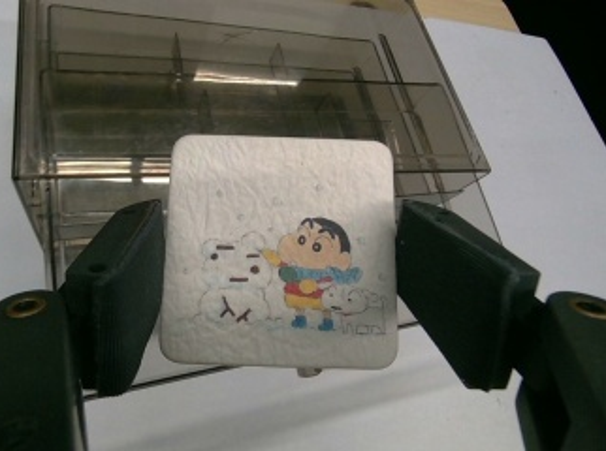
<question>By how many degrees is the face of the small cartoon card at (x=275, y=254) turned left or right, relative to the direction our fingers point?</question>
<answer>0 degrees</answer>
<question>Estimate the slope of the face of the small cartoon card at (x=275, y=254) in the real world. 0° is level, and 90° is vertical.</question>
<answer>20 degrees</answer>
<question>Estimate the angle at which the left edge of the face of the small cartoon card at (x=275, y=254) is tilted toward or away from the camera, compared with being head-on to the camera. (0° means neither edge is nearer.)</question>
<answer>Toward by 4 degrees</answer>
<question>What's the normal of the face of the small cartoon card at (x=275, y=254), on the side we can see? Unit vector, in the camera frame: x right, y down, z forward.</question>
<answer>(0.13, -0.20, -0.97)</answer>
